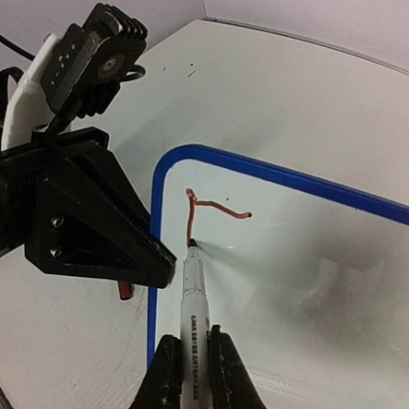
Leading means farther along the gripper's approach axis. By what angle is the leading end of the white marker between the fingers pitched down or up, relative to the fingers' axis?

4° down

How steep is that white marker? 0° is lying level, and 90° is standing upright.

30°

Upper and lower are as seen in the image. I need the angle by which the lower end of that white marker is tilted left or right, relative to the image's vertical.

1° right

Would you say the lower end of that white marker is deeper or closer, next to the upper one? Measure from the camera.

closer

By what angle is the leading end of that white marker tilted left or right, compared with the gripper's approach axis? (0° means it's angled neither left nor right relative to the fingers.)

1° left

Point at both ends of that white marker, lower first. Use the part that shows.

(x=196, y=408) and (x=193, y=240)

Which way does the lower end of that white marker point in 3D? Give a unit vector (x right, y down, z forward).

x=0.04, y=0.42, z=-0.91

